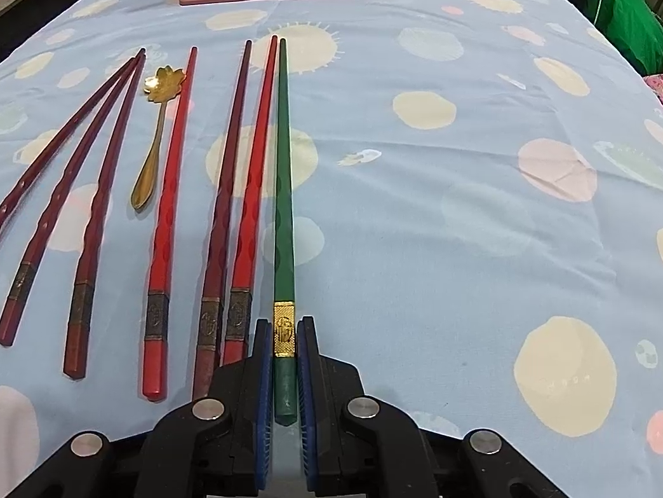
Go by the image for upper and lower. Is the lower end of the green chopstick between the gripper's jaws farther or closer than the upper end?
Closer
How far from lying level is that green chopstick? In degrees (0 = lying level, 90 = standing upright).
3 degrees
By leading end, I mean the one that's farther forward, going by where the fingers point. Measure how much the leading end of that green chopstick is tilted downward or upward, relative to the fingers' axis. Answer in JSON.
{"direction": "up", "degrees": 36}
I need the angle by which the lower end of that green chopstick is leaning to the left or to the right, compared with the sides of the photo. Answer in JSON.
{"direction": "right", "degrees": 1}
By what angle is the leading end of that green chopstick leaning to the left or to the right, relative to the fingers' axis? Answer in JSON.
{"direction": "left", "degrees": 1}
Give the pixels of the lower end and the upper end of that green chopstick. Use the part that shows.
(286, 426) and (282, 39)
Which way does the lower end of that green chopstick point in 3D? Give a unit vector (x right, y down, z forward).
[0.08, 0.80, -0.59]
